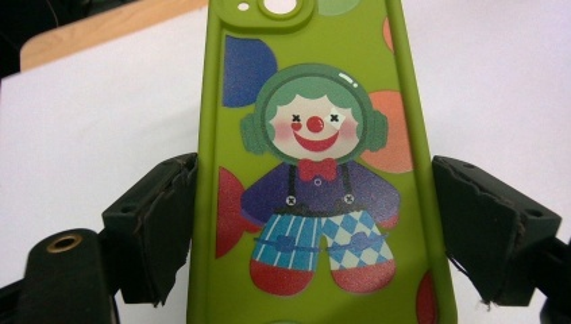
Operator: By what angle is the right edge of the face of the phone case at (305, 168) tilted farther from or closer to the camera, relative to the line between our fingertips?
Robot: farther by 1 degree
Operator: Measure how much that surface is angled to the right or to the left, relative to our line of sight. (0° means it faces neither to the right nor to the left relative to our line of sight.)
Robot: right by 5 degrees
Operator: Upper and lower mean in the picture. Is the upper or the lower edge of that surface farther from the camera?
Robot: upper
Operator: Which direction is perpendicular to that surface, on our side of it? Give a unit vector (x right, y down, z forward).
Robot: (0.02, -0.29, -0.96)
